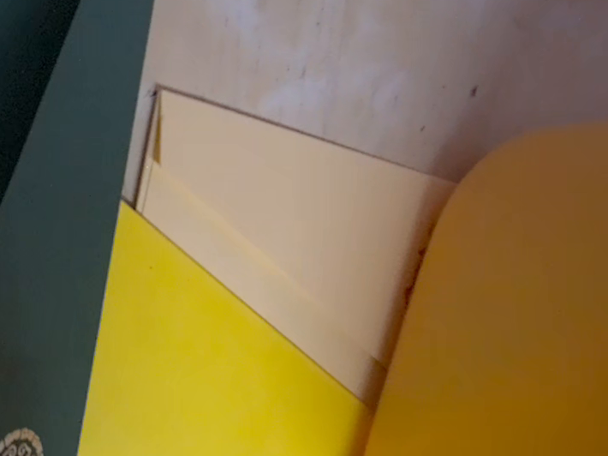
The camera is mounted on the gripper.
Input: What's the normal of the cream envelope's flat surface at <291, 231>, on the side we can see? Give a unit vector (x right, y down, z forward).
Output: x=0.79, y=0.12, z=-0.60
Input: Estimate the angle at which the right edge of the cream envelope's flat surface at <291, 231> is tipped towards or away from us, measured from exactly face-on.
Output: Away by 52 deg
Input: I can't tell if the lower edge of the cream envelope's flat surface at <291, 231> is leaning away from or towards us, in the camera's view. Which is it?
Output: Away
